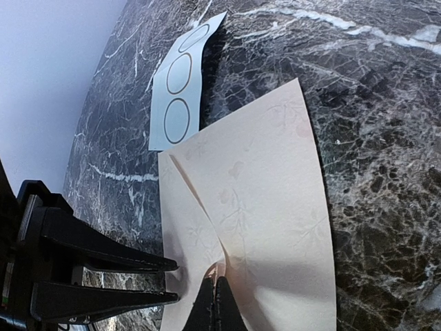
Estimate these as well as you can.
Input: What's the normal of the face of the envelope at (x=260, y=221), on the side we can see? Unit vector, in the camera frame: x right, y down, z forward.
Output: x=-0.69, y=-0.20, z=-0.70
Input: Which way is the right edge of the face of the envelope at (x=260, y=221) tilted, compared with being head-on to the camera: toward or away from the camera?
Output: toward the camera
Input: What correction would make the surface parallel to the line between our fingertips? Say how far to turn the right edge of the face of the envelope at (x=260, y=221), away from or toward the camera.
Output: turn it 44° away from the camera
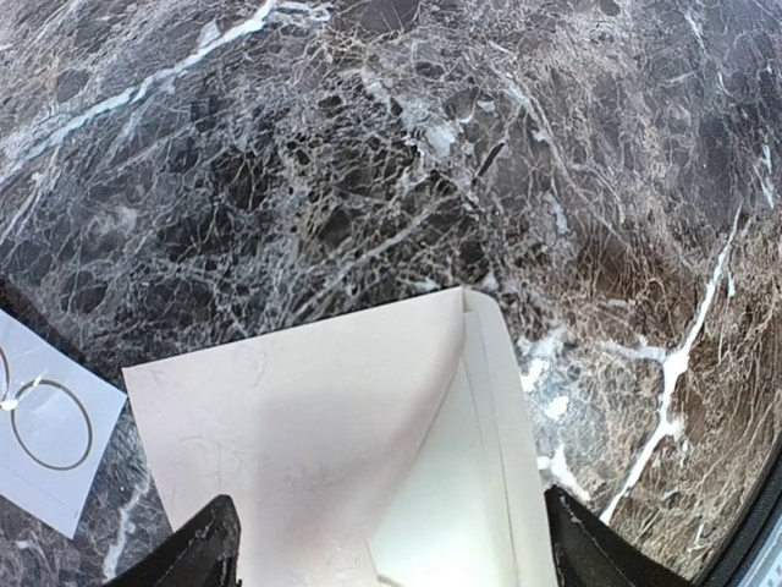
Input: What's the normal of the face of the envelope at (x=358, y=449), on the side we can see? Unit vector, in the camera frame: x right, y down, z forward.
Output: x=0.15, y=-0.09, z=-0.98
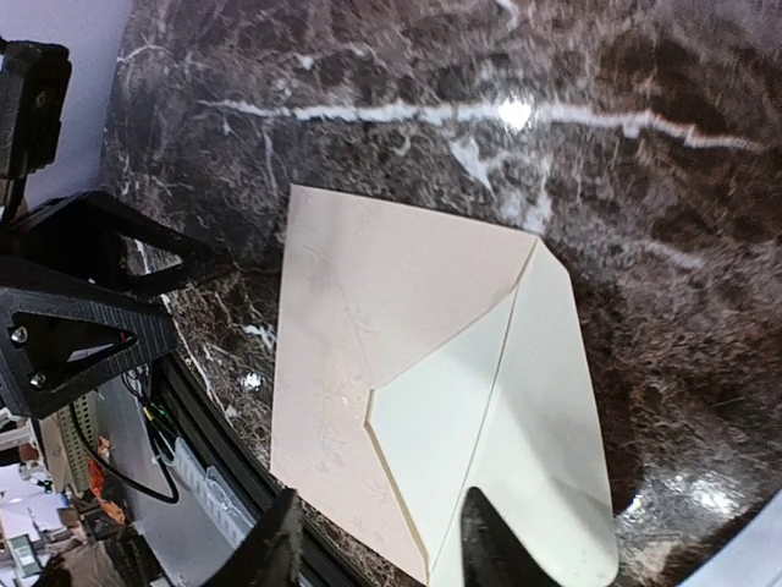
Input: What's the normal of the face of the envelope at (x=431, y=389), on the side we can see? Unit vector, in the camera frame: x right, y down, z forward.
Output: x=-0.61, y=0.13, z=-0.78
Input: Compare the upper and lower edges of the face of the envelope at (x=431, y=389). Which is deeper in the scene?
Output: the lower edge
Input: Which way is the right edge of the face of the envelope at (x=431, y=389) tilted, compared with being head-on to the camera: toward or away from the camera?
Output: toward the camera
